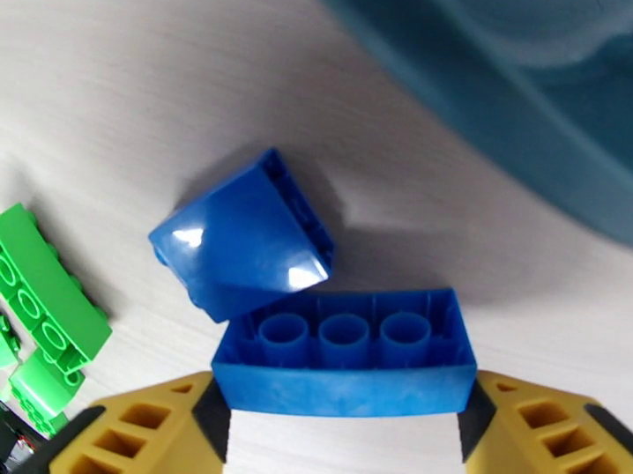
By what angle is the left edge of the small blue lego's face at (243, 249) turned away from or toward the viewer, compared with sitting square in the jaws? Away by 1°.
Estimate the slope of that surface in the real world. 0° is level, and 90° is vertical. 4°.
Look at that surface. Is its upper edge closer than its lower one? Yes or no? Yes.
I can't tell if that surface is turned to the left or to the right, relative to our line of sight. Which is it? Left.
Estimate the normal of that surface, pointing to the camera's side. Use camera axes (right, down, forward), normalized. [-0.10, 0.42, -0.90]
